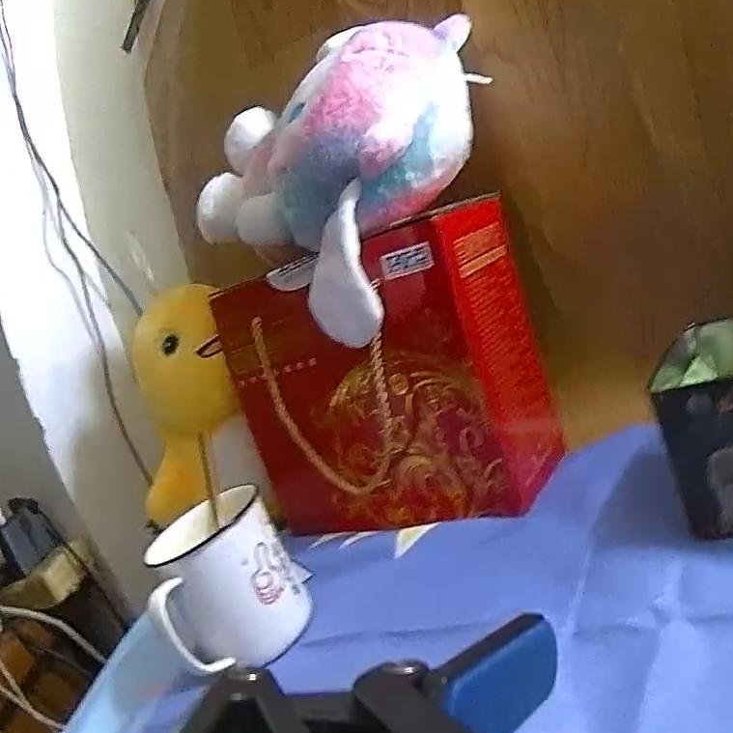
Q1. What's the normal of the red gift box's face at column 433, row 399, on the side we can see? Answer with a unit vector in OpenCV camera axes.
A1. (-0.49, 0.32, -0.81)

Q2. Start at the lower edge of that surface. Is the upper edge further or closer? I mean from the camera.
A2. Closer

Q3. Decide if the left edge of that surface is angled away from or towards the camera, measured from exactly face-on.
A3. Away

